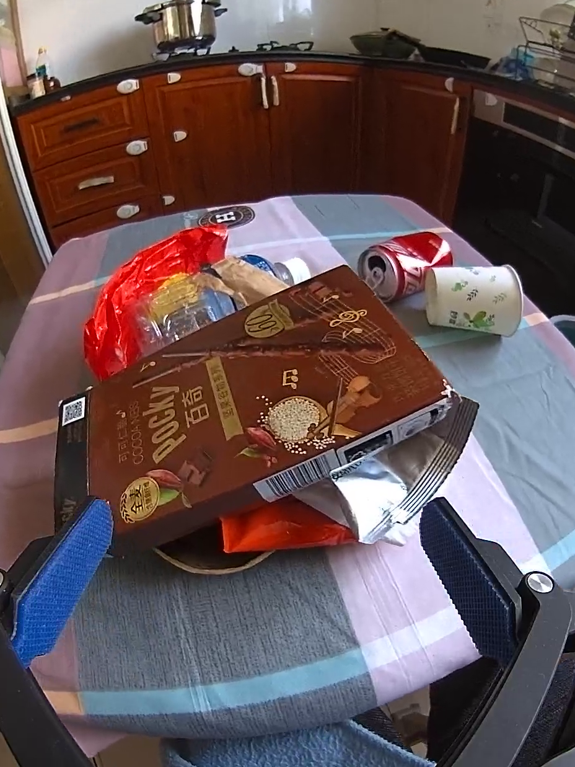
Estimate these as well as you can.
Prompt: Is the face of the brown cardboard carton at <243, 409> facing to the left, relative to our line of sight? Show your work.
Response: Normal (right, down, forward): [-0.26, -0.58, -0.77]
Result: yes

